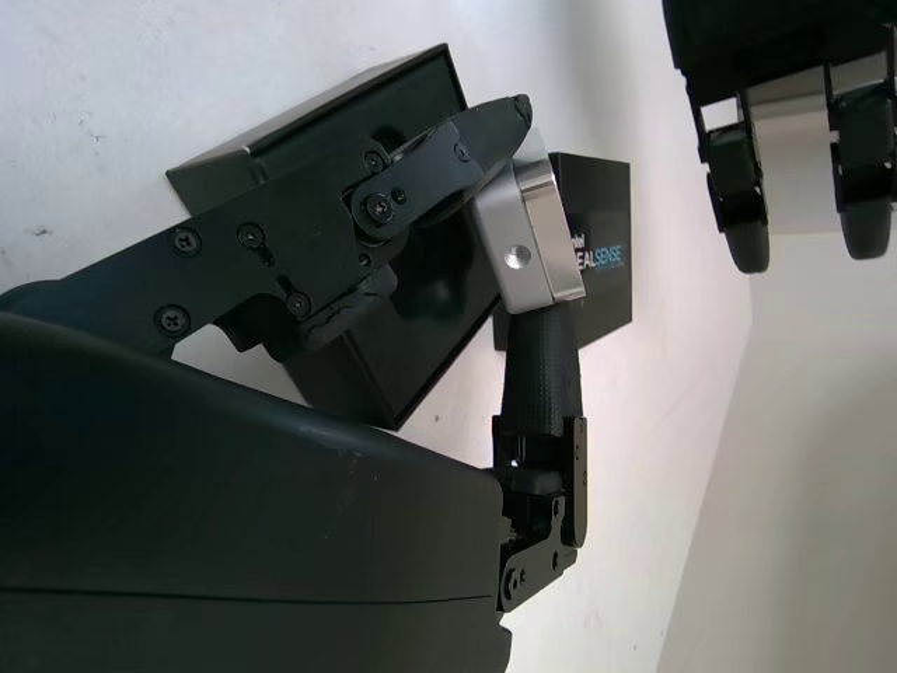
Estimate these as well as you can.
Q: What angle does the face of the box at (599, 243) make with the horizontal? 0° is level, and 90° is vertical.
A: 1 degree.
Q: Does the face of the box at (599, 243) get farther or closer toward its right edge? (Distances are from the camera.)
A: Farther.
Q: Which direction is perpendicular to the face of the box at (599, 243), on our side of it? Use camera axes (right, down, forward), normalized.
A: [0.79, 0.06, -0.61]
